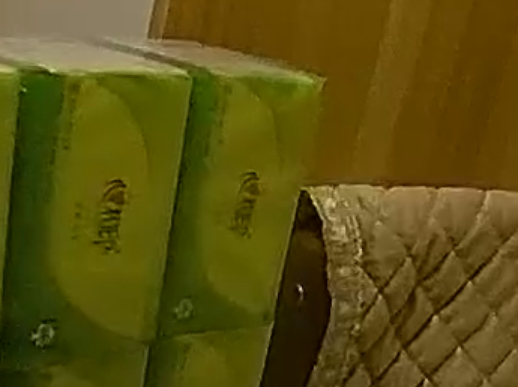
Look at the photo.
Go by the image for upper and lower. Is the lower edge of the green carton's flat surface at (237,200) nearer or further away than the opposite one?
Further away.
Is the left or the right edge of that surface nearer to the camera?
Left.
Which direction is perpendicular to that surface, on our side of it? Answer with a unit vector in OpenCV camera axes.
(0.69, 0.28, -0.67)
